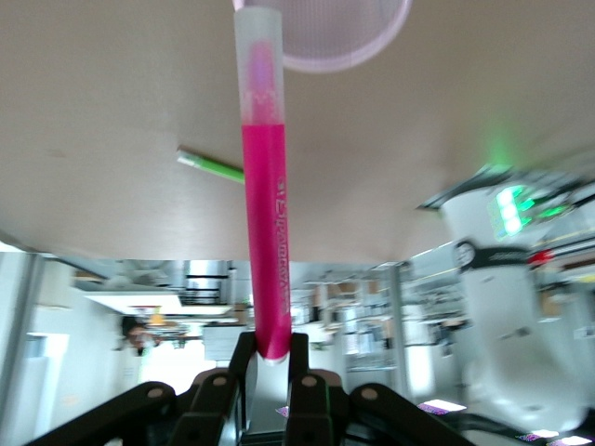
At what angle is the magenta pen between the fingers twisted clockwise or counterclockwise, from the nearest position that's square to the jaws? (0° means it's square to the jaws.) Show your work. Ends: lower (275, 362); upper (255, 6)
Axis, upper to lower (right, down, forward): [0.02, 0.95, 0.32]
Fingers: [0.00, -0.11, 0.99]
Result: 1° counterclockwise
